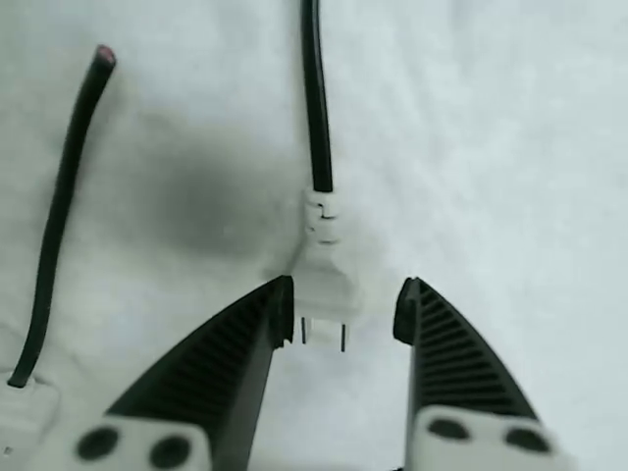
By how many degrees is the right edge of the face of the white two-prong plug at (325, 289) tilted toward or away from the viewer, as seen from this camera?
1° away.
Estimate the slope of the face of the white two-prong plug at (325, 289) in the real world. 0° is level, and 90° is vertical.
16°.
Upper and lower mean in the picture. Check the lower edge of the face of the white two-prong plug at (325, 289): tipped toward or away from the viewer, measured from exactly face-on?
Away.
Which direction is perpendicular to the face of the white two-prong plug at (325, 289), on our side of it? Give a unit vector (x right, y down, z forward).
(0.00, 0.35, -0.94)
